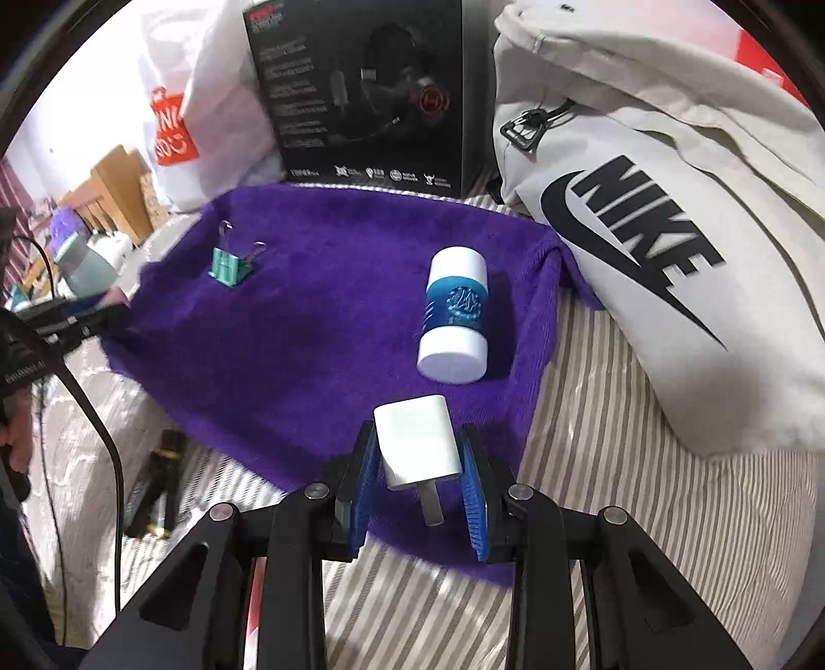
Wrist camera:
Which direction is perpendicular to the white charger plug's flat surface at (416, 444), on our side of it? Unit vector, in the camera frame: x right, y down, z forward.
(-0.11, -0.49, -0.87)
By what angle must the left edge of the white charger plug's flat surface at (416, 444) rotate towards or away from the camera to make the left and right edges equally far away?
Turn it 6 deg towards the camera
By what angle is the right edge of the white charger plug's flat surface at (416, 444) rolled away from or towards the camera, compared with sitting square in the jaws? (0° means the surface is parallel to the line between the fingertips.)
5 deg towards the camera
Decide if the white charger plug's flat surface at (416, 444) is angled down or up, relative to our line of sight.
Up
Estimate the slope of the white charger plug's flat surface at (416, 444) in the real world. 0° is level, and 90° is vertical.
4 deg
